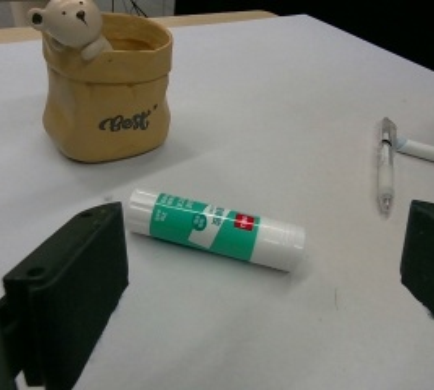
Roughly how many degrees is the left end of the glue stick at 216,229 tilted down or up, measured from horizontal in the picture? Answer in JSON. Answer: {"direction": "up", "degrees": 13}
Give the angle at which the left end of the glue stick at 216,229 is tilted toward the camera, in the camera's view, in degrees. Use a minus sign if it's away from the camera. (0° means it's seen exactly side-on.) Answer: -4
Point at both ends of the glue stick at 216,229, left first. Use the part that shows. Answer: 126,208 and 304,251
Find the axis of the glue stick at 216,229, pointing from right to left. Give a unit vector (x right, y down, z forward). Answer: (-0.97, -0.23, 0.09)
